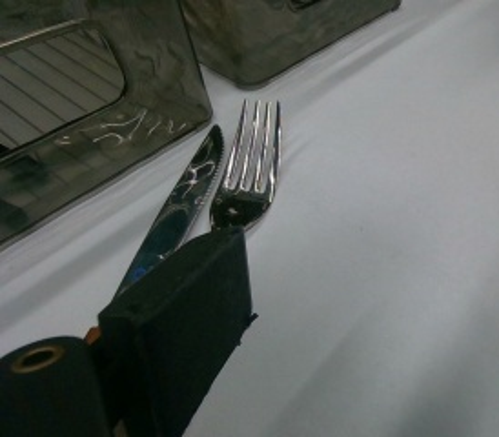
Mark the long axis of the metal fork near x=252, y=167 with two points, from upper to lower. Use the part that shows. x=270, y=100 and x=234, y=234
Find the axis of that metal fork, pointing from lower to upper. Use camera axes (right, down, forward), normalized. [0.18, -0.78, 0.59]
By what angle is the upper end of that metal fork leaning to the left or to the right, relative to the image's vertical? right by 15 deg
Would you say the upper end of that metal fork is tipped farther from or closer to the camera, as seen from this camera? farther
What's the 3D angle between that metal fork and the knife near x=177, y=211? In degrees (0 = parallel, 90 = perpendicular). 9 deg
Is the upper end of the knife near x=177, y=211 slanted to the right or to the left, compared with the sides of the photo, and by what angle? right by 32 deg
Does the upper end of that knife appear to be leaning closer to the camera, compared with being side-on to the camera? no
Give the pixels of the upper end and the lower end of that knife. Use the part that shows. x=227, y=132 and x=123, y=298
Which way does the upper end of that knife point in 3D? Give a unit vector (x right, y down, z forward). [0.33, -0.76, 0.57]
